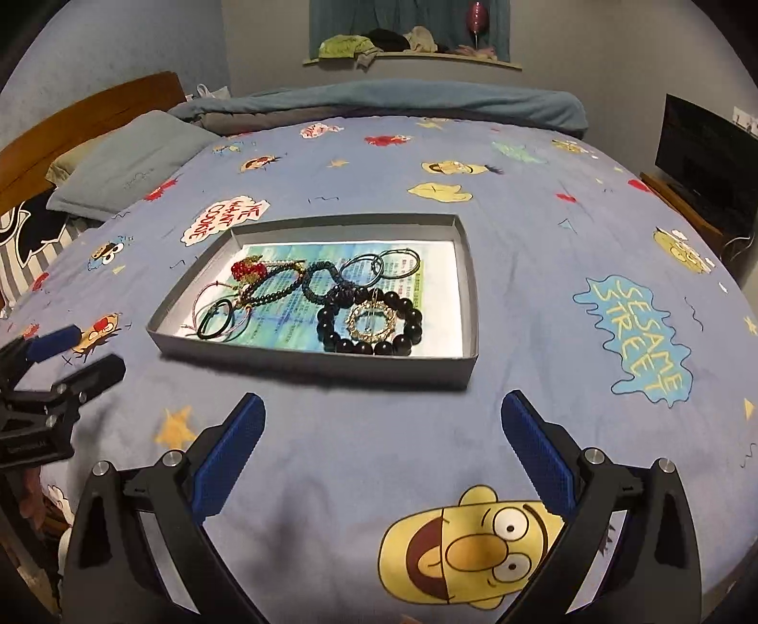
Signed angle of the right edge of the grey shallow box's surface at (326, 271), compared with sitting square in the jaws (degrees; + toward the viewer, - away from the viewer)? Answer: 5
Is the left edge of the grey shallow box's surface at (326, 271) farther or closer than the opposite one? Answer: farther
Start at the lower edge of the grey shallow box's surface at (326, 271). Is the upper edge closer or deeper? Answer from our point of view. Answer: deeper
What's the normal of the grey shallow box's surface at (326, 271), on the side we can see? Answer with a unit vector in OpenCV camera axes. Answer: [-0.09, -0.70, -0.71]
